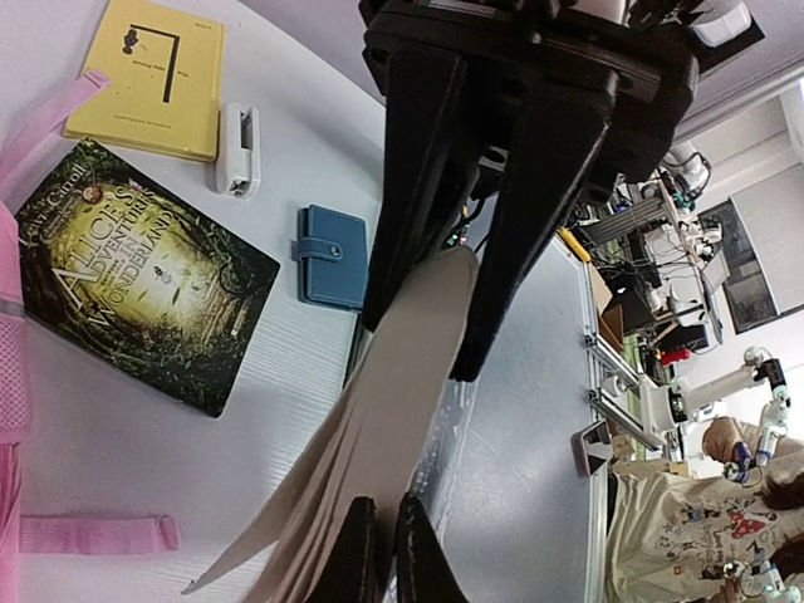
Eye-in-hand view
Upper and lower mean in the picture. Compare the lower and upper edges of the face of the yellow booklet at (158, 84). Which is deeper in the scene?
Upper

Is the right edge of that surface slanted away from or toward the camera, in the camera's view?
Away

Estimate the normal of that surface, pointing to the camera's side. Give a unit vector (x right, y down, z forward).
[0.66, -0.32, -0.68]

